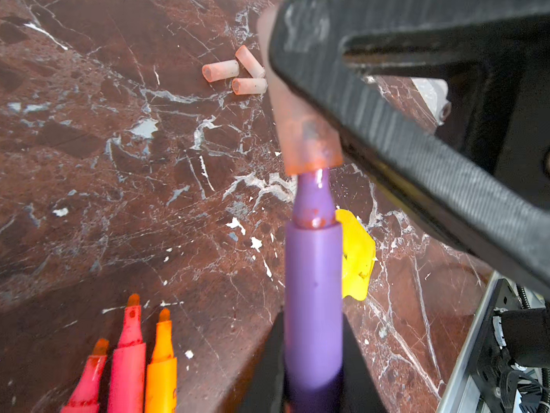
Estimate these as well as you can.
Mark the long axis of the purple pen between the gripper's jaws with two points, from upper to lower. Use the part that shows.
(308, 168) and (320, 412)
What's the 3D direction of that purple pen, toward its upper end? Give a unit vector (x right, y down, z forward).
[-0.06, -0.99, -0.14]
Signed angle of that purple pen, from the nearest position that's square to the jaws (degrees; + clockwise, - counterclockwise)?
-3
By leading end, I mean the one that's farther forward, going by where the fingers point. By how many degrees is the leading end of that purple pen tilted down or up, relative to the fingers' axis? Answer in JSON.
{"direction": "up", "degrees": 66}
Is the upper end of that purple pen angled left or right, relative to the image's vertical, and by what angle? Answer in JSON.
{"direction": "left", "degrees": 3}
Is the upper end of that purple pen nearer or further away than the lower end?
nearer
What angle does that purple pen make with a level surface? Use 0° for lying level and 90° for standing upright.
26 degrees
